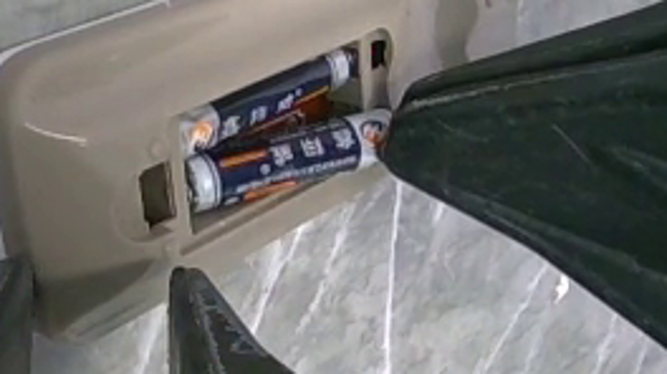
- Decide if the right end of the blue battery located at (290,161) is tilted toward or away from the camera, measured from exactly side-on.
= Away.
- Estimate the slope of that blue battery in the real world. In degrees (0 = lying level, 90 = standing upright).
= 8 deg.
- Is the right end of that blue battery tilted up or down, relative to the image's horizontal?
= Up.
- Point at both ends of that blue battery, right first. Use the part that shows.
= (396,131) and (188,191)
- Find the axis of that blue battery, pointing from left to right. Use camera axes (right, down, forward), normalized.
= x=0.74, y=-0.24, z=0.62
